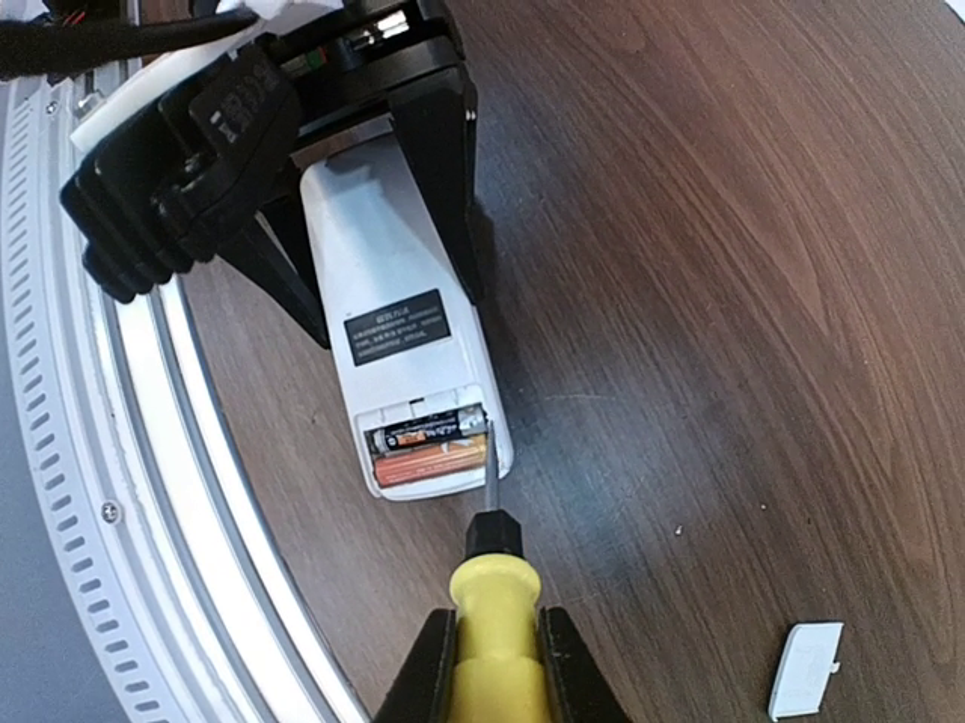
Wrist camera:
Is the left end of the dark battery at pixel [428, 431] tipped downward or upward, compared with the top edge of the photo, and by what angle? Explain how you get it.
Ends: left [370, 443]; right [485, 418]
Result: 13 degrees down
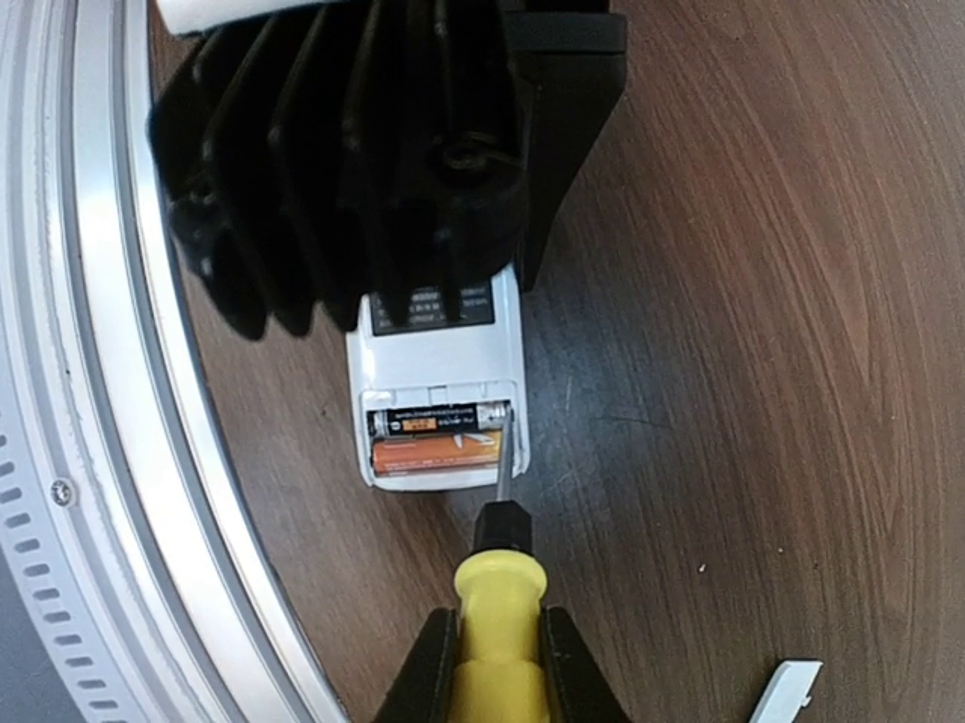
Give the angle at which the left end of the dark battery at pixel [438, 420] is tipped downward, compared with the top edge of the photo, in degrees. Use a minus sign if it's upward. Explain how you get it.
Ends: left [369, 425]; right [506, 414]
Result: 5
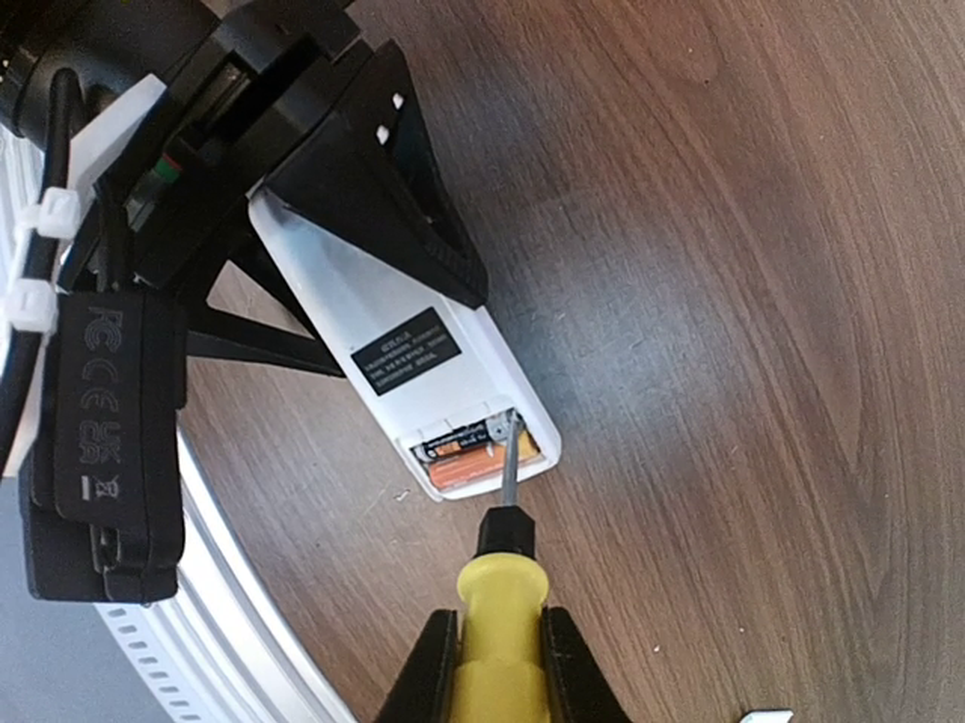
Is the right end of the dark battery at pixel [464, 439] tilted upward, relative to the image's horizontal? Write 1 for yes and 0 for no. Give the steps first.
Ends: right [512, 422]; left [415, 456]
Result: 1
